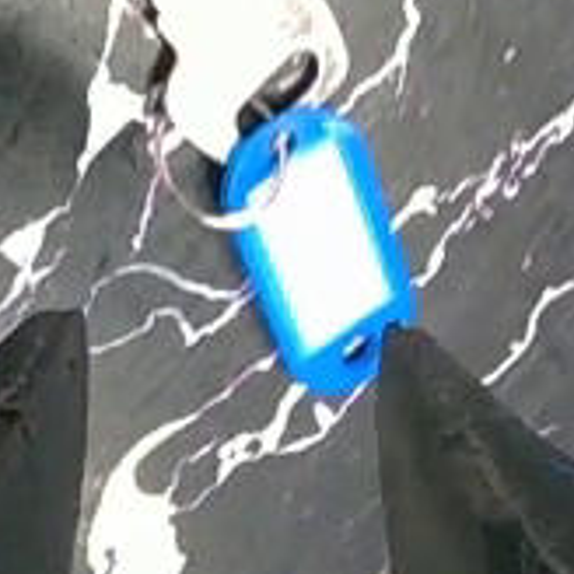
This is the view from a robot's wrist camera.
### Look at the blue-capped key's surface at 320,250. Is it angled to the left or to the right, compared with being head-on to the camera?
To the right

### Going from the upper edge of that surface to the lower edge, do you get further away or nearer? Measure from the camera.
Further away

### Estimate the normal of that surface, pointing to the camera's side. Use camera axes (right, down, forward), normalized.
x=0.46, y=0.46, z=-0.76

